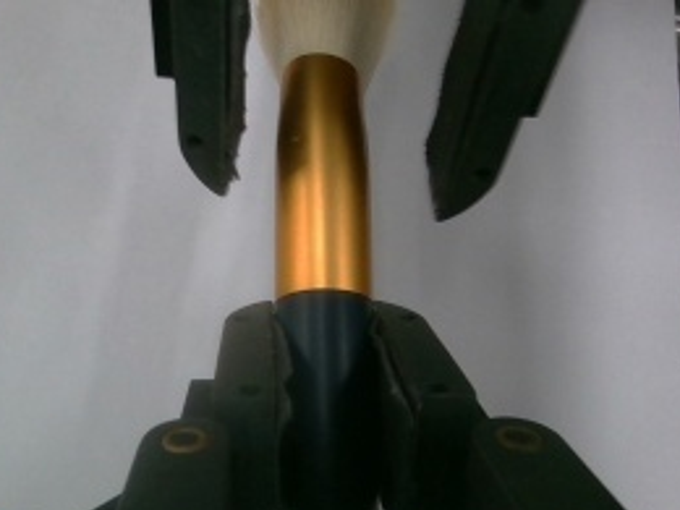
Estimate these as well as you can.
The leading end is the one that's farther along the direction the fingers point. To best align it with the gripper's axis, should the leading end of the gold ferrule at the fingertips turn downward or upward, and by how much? Turn it 56° downward.
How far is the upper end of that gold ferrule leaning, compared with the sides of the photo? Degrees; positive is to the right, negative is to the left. -2
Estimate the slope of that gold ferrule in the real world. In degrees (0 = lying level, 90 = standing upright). 3°.
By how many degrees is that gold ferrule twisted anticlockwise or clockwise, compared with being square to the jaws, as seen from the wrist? 0°.
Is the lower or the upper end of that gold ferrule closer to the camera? The lower end.
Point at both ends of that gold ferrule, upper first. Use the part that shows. x=319, y=55 and x=326, y=295
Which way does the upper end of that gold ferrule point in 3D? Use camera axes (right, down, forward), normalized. (-0.04, -0.93, 0.38)
